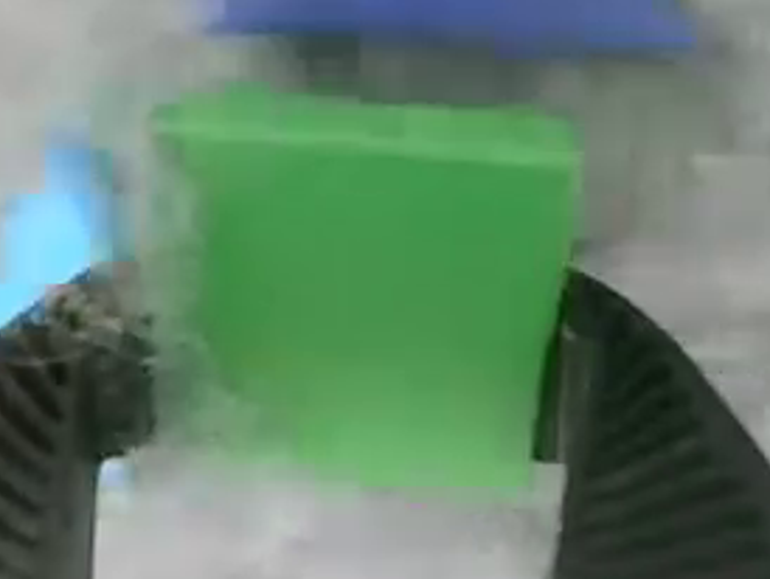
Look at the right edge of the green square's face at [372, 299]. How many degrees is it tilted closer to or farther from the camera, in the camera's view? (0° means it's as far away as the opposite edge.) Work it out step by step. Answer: Normal (right, down, forward): x=-0.06, y=0.50, z=-0.87
Result: 5 deg closer
